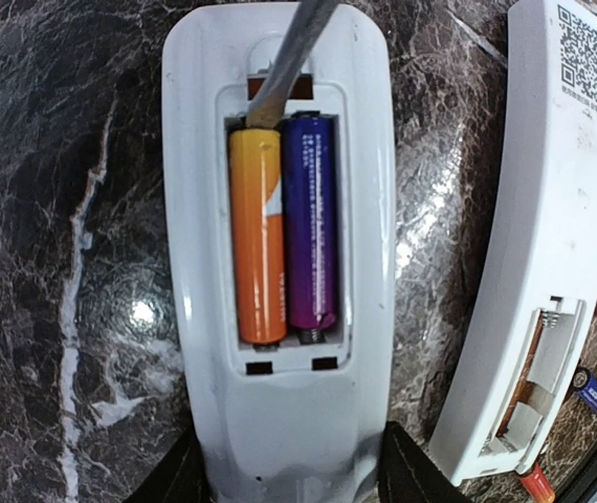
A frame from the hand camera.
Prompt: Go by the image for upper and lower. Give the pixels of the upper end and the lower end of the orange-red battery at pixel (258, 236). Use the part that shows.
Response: (255, 129) and (262, 344)

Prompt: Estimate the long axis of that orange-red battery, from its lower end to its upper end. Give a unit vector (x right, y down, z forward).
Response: (-0.02, -0.99, -0.16)

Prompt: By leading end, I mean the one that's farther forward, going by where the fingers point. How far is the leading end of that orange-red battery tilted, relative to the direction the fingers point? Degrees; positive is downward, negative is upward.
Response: -75

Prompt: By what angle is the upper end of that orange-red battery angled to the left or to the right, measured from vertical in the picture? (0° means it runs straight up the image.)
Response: 2 degrees left

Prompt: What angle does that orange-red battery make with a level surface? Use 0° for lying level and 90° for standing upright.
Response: 0 degrees

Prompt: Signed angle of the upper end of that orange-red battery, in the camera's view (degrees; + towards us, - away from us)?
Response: 7

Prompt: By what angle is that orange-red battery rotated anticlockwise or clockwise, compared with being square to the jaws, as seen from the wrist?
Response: 0 degrees

